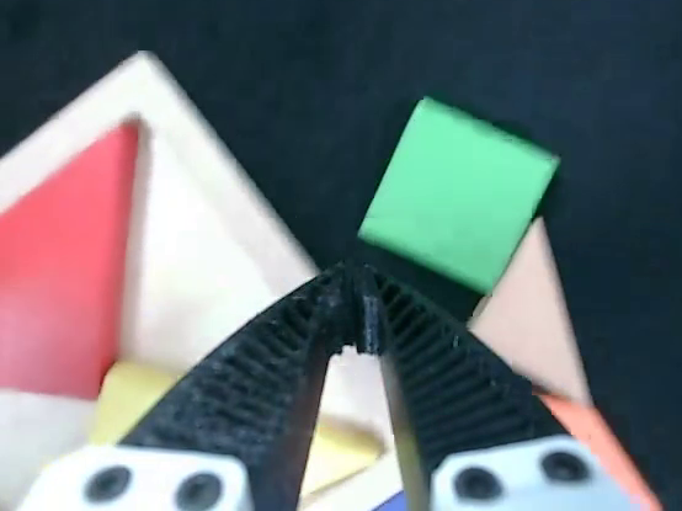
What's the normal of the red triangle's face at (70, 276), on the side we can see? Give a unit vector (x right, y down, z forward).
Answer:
x=-0.08, y=0.17, z=-0.98
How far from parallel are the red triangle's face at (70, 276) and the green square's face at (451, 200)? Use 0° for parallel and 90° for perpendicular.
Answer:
3 degrees
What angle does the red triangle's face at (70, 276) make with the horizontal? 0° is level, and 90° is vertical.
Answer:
0 degrees
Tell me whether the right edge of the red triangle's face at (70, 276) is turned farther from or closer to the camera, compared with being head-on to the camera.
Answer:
closer
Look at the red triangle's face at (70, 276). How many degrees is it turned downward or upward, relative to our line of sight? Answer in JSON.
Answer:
{"direction": "down", "degrees": 13}
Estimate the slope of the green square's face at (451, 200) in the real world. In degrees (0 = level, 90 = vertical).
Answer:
3 degrees
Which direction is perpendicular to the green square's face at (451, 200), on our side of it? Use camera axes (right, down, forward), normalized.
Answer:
x=-0.12, y=0.18, z=-0.98
